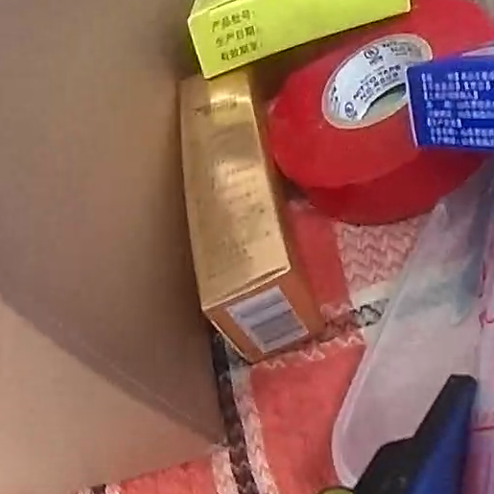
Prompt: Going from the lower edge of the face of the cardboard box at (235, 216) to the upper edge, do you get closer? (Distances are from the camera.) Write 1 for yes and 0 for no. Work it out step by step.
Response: Normal (right, down, forward): x=-0.43, y=-0.53, z=-0.73
Result: 0

